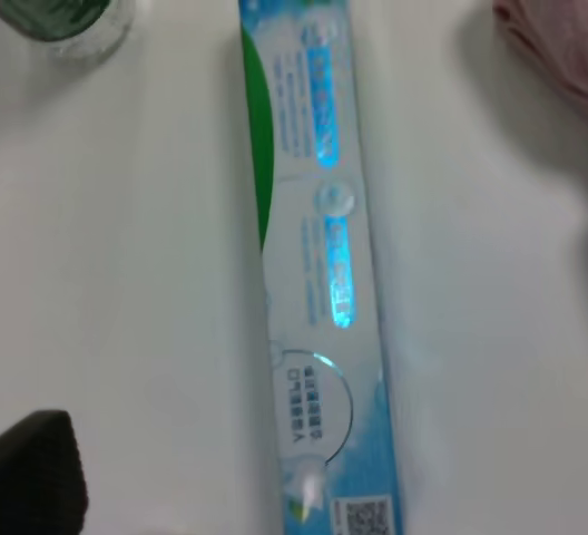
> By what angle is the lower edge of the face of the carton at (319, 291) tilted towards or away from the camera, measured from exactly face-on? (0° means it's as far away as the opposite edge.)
Towards by 5°.
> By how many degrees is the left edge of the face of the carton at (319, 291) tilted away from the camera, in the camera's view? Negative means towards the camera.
5
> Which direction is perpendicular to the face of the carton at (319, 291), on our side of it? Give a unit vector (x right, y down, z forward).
[-0.12, -0.13, -0.98]
